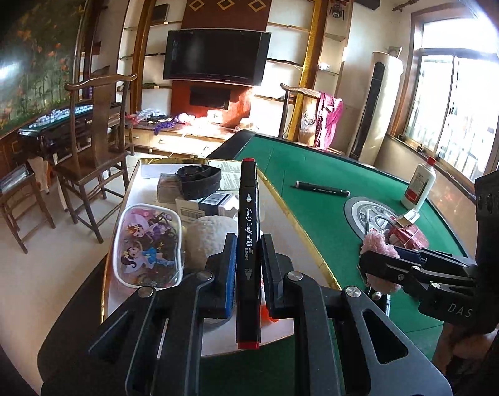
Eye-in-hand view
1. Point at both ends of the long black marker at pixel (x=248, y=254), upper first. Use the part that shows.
(x=248, y=158) and (x=247, y=349)
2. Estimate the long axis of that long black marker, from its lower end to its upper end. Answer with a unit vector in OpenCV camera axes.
(0.00, -0.82, 0.57)
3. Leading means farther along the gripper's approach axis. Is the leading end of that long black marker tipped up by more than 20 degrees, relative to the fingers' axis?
yes
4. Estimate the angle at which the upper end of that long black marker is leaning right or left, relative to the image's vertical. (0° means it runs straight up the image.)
0 degrees
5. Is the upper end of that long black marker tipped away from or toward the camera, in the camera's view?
away from the camera
